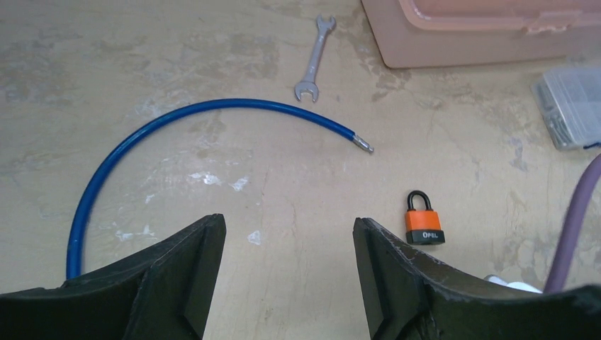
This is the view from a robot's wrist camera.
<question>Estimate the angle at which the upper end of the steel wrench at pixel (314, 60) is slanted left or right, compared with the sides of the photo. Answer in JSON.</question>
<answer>{"direction": "right", "degrees": 16}</answer>
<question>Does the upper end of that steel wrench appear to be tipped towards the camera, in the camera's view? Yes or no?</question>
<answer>no</answer>
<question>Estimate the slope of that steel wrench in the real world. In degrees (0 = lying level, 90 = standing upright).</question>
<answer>0 deg</answer>
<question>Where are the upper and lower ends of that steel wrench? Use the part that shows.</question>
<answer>(328, 15) and (302, 102)</answer>
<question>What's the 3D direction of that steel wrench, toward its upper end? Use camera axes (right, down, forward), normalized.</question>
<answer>(0.24, -0.90, 0.37)</answer>
